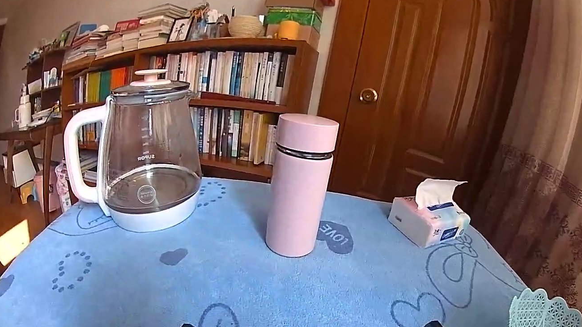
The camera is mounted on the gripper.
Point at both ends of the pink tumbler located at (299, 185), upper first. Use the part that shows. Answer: (310, 115) and (289, 256)
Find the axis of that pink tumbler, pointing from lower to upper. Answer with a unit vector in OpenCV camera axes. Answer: [0.12, -0.94, -0.32]
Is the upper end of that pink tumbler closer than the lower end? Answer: Yes.
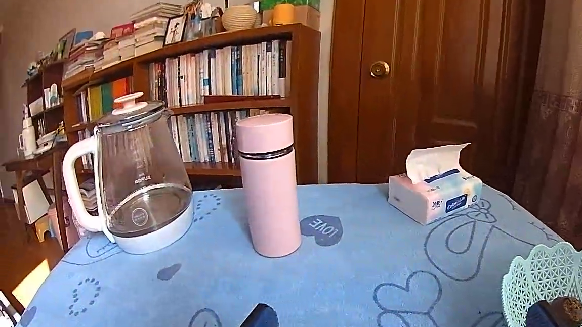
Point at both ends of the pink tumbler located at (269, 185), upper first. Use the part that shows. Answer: (265, 114) and (278, 256)
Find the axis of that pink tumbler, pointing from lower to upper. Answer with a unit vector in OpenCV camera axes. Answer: [-0.05, -0.95, -0.32]
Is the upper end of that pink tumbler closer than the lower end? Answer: Yes.
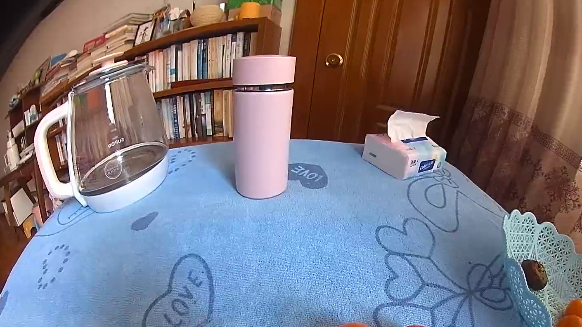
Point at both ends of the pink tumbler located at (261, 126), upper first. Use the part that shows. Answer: (264, 55) and (263, 198)
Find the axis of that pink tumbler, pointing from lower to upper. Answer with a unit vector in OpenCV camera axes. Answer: [0.03, -0.91, -0.40]
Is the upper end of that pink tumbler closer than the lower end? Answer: Yes.
